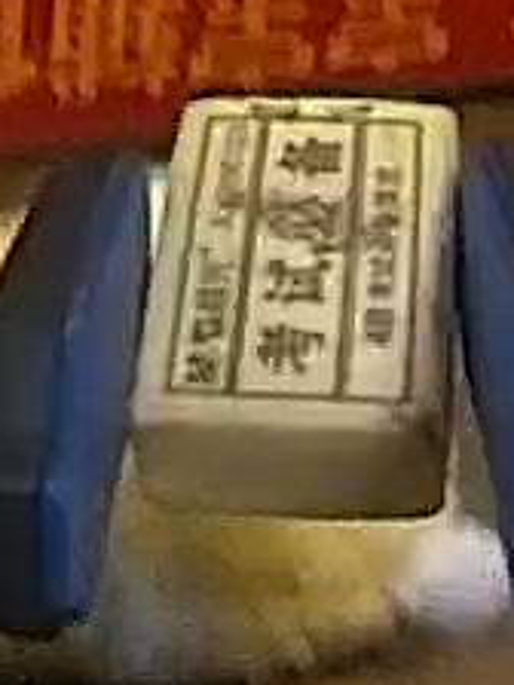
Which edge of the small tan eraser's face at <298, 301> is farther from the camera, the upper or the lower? Upper
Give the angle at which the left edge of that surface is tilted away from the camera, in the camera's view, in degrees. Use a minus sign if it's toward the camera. 2
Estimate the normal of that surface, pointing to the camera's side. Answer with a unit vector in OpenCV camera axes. x=-0.04, y=-0.62, z=-0.79
